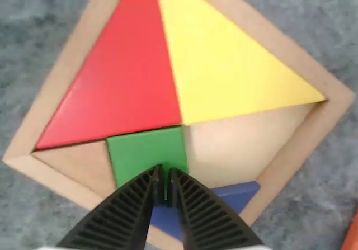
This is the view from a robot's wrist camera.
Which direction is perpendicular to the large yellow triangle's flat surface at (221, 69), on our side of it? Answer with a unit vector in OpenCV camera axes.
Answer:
[0.07, 0.18, -0.98]
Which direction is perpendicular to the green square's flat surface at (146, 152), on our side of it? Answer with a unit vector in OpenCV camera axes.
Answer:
[0.07, 0.20, -0.98]
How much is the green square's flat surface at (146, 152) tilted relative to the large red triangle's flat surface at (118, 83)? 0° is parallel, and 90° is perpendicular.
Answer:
2°
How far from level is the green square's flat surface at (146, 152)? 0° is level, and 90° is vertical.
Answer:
1°
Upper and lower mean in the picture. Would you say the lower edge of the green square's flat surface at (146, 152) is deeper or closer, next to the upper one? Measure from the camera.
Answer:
Deeper
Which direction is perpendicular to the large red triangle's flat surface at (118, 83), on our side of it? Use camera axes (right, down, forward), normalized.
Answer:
[0.05, 0.18, -0.98]
